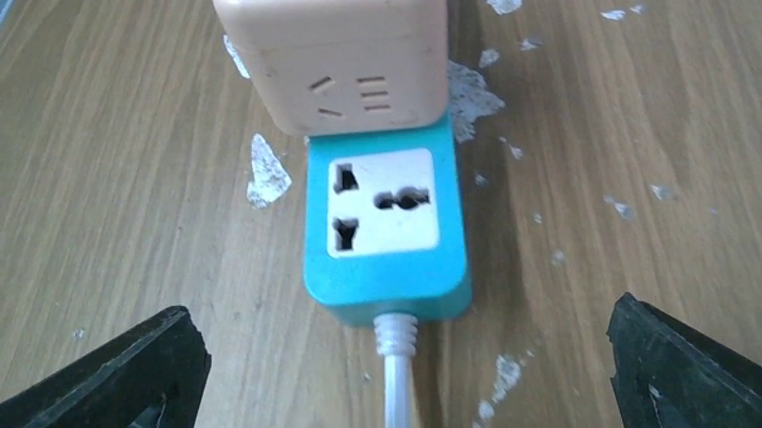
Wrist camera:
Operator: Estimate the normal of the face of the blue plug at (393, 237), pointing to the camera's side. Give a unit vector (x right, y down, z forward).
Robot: [-0.18, -0.38, -0.91]
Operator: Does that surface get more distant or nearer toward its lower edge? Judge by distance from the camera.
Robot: Nearer
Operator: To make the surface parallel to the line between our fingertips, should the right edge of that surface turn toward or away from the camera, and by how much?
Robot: Turn it away from the camera by 7 deg
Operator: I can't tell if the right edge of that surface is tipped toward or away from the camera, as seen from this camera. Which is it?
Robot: Toward
